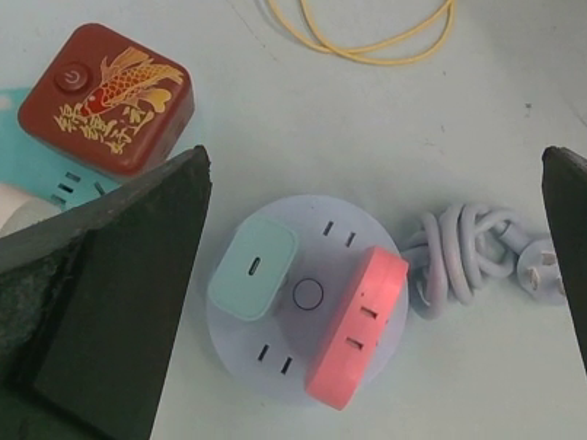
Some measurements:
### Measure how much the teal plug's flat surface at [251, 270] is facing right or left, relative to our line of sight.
6 deg left.

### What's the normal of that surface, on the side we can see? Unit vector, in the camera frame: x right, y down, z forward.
x=-0.04, y=-0.17, z=-0.99

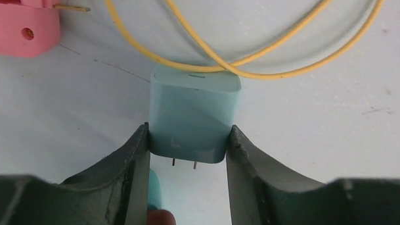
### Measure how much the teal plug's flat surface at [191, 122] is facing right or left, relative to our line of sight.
2 deg left.

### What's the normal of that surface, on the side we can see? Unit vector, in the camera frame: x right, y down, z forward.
x=0.01, y=0.47, z=-0.88

